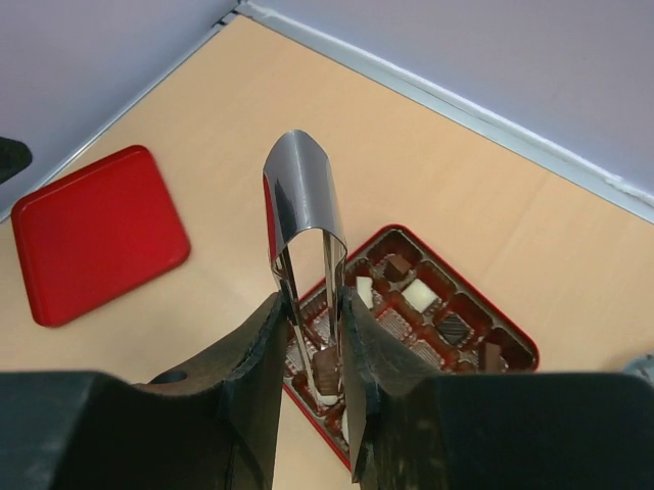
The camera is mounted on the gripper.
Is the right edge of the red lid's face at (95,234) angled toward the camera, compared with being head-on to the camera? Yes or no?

Yes.

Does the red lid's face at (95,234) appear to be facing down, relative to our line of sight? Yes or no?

No.

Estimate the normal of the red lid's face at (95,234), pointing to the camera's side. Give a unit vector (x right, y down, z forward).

x=-0.09, y=-0.41, z=-0.91

